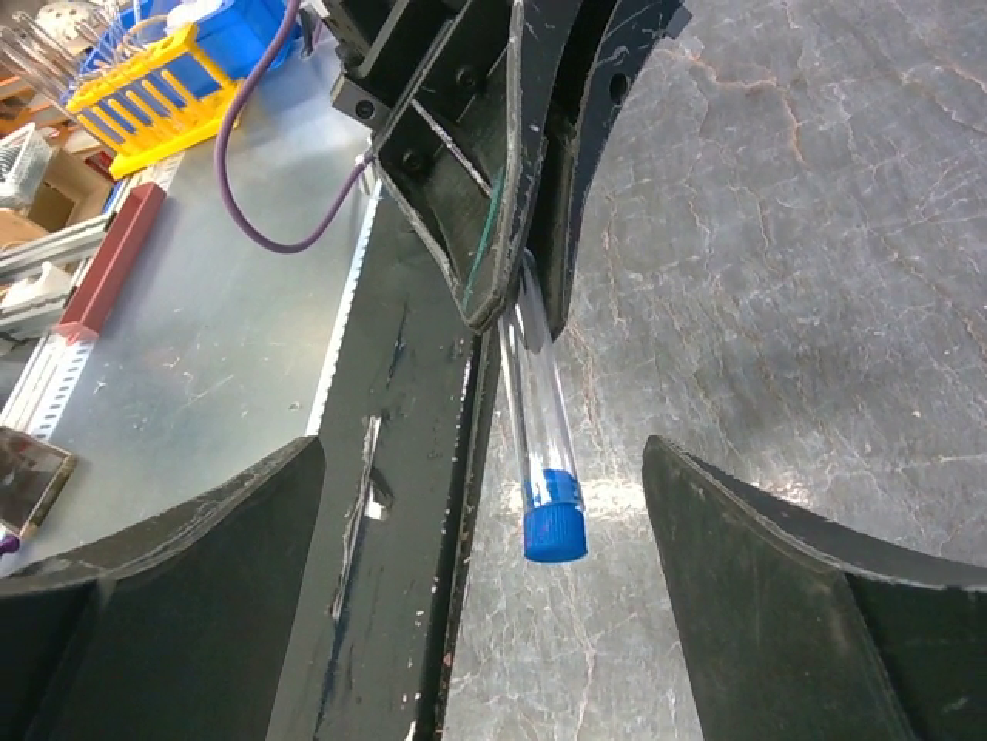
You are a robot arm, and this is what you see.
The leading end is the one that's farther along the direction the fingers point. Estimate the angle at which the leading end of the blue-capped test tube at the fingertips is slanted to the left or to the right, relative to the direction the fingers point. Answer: To the left by 5 degrees
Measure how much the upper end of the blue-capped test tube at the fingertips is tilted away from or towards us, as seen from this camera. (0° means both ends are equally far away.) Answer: Away from us by 35 degrees
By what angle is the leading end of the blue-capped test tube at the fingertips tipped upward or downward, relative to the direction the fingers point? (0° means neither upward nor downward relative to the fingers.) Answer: Upward by 3 degrees
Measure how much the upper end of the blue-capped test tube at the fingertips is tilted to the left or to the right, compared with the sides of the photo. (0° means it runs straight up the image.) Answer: To the left by 9 degrees
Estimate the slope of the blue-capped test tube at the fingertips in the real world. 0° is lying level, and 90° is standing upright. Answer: 4 degrees
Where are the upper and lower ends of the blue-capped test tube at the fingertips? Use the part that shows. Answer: (512, 254) and (561, 562)
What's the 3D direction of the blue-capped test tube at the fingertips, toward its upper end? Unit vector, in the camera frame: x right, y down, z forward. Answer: x=-0.09, y=-0.79, z=0.60
